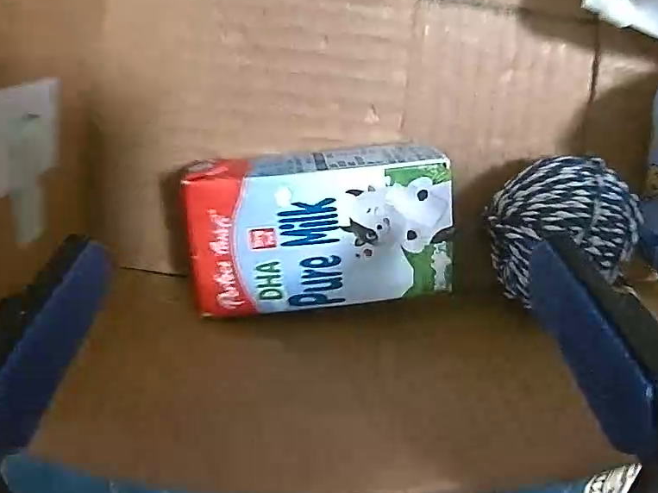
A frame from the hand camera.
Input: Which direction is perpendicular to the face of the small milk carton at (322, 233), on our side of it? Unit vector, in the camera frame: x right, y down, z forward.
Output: (0.09, 0.35, -0.93)
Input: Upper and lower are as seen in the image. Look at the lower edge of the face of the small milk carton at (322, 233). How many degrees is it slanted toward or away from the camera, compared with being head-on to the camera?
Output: 19° away
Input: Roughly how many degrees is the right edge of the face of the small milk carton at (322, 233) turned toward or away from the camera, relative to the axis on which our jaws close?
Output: 3° away
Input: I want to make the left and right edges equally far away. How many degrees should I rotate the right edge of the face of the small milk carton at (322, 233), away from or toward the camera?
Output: Turn it 5° toward the camera
